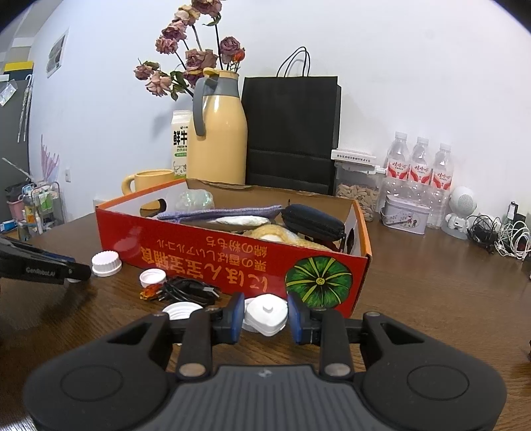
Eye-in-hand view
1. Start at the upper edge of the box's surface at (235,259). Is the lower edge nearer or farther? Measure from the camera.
Farther
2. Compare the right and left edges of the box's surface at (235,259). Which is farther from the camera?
The left edge
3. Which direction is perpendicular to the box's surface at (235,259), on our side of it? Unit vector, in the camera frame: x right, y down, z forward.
x=-0.29, y=0.32, z=-0.90
